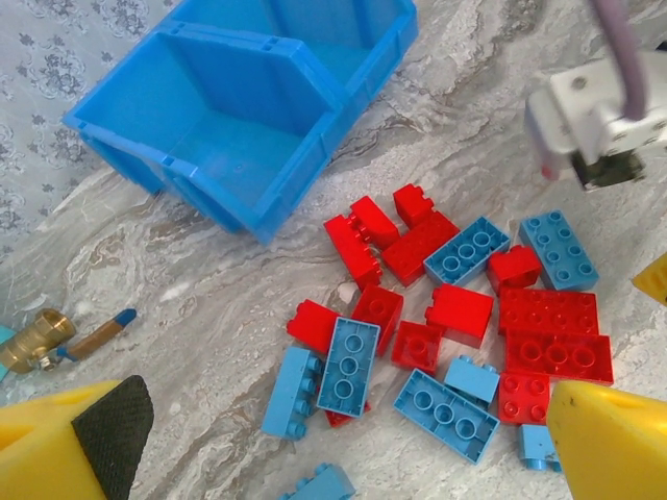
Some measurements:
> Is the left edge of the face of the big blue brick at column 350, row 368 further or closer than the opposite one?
further
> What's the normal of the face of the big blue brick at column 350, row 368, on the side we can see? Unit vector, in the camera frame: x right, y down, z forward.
(-0.26, -0.32, -0.91)
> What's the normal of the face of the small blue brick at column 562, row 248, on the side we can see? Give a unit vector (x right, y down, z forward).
(-0.31, -0.47, -0.83)
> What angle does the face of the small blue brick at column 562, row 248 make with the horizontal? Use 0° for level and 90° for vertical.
3°
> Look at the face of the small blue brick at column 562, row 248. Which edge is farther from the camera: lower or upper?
upper
